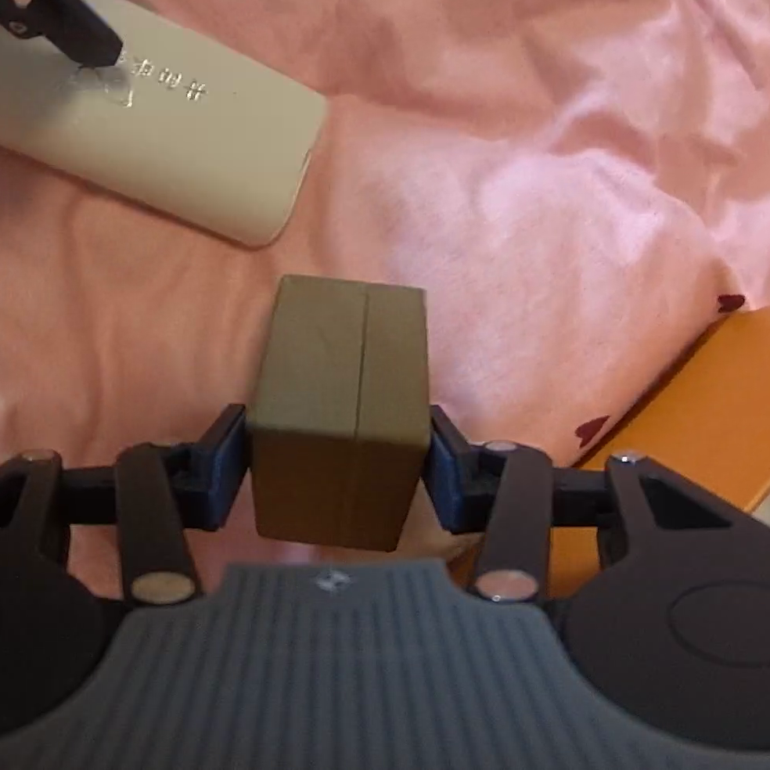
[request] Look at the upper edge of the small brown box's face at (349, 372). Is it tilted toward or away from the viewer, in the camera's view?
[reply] away from the viewer
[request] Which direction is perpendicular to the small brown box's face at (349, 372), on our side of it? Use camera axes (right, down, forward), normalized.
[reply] (0.11, -0.56, -0.82)
